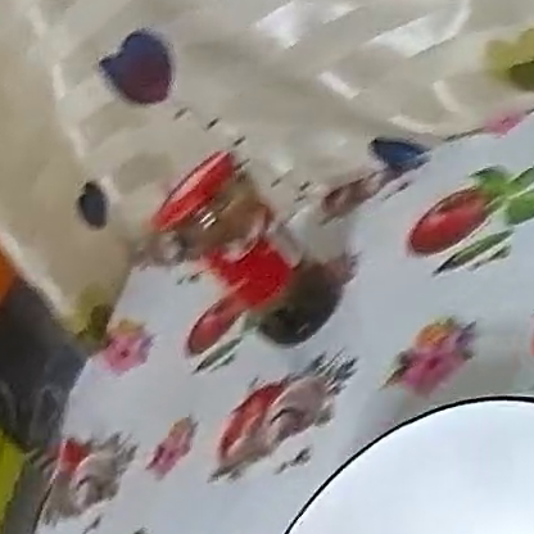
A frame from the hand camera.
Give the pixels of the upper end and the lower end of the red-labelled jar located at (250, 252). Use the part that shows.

(187, 174) and (316, 330)

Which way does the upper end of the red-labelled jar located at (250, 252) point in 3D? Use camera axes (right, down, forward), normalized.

x=-0.62, y=-0.70, z=-0.36

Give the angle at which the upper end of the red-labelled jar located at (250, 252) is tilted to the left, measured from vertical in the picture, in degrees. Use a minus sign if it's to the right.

39

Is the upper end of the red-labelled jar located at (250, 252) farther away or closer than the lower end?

closer

